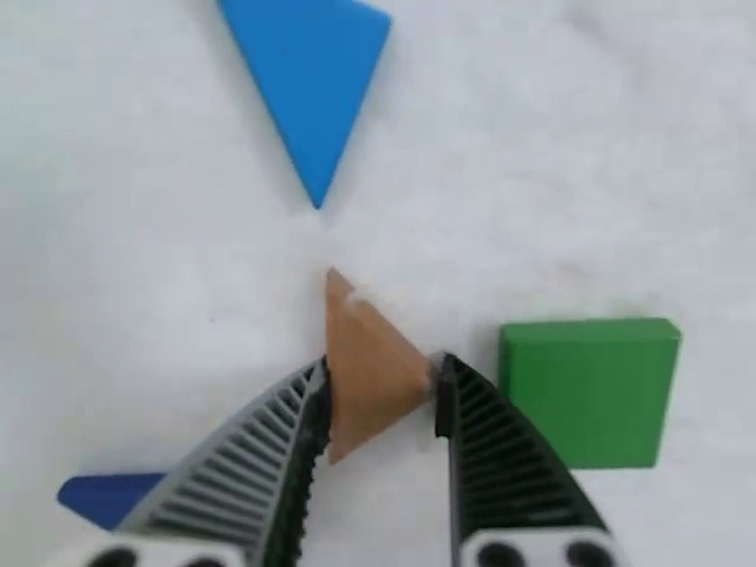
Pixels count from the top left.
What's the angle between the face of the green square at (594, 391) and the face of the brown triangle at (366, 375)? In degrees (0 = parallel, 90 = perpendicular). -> 13 deg.
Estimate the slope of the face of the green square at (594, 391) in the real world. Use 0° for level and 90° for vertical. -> 2 deg.
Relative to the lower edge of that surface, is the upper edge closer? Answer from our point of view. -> Yes.
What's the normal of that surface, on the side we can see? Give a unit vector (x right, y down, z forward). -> (-0.03, 0.41, -0.91)
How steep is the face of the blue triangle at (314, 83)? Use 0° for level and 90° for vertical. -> 2 deg.
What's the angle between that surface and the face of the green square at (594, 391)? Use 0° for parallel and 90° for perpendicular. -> 2 deg.
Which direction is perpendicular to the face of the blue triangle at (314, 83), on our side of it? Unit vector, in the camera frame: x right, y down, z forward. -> (-0.01, 0.37, -0.93)
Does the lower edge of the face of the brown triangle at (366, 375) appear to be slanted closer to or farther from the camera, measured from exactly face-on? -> Farther.
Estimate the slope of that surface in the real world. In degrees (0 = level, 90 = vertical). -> 13 deg.
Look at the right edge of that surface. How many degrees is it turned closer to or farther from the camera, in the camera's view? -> 4 deg closer.
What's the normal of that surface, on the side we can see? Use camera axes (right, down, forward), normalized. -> (-0.05, 0.20, -0.98)
